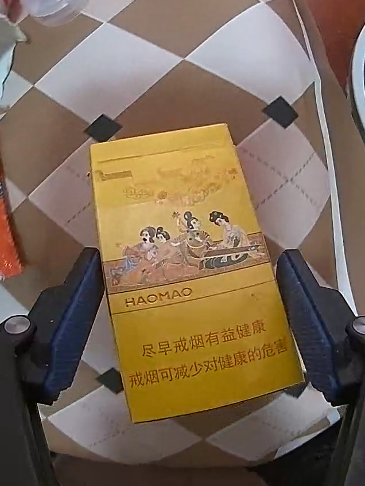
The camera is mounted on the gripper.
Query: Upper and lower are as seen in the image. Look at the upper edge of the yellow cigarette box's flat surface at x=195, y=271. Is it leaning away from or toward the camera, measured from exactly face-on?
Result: Away from the camera
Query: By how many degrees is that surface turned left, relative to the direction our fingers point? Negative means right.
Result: -4
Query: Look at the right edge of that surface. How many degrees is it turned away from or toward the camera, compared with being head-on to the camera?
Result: 5° away from the camera
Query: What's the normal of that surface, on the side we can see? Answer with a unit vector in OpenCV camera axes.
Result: x=0.04, y=-0.27, z=-0.96
